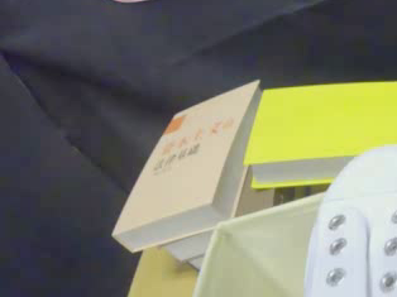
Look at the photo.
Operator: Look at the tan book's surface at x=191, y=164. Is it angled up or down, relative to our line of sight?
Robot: Up.
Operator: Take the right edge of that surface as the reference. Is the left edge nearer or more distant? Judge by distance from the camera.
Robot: More distant.
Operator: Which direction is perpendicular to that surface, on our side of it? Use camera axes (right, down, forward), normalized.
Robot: x=-0.58, y=-0.71, z=-0.40
